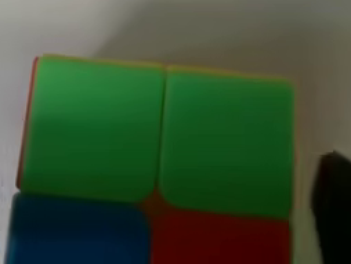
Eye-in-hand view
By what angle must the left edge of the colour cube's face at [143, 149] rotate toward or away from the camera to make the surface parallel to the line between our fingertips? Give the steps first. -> Normal (right, down, forward): (0.06, 0.02, -1.00)
Line between the fingertips: (1.00, 0.02, 0.04)
Result: turn it away from the camera by 1°
